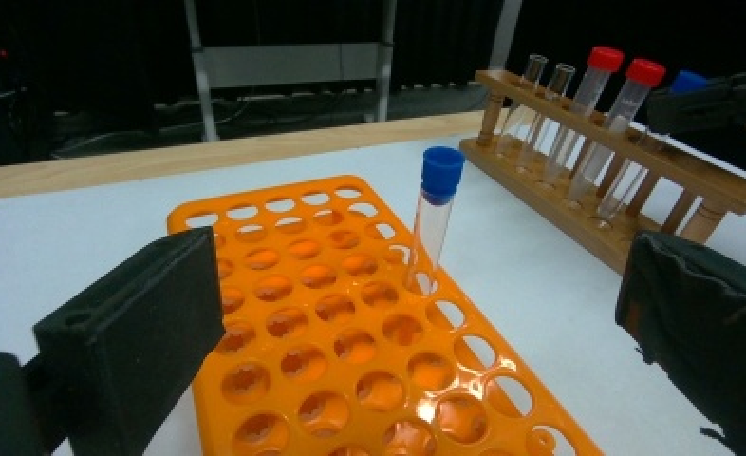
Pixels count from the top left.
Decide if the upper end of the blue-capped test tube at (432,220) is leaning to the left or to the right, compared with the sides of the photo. to the right
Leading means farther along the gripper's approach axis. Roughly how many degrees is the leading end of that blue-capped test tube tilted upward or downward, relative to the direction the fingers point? 68° downward
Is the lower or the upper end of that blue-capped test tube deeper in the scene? the lower end
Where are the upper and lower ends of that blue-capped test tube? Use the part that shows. (446,147) and (417,293)
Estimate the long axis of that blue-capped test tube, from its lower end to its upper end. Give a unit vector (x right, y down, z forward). x=0.06, y=-0.77, z=-0.64
